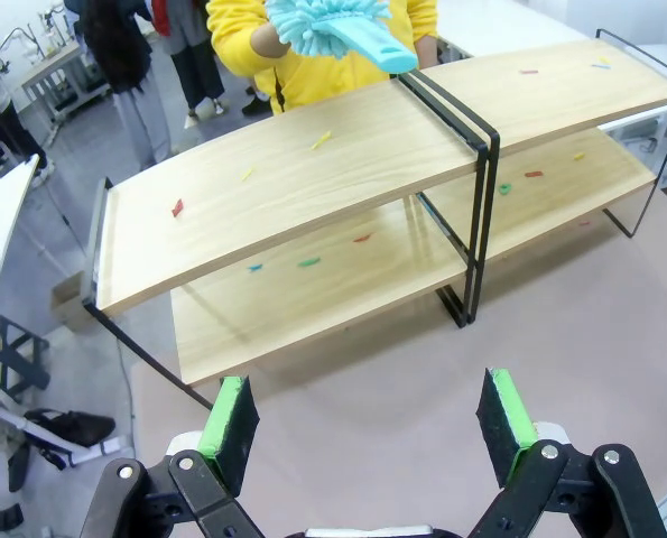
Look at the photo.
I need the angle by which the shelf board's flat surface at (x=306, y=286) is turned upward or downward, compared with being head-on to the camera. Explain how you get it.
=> Normal (right, down, forward): (-0.19, -0.59, -0.79)
Result: 35° up
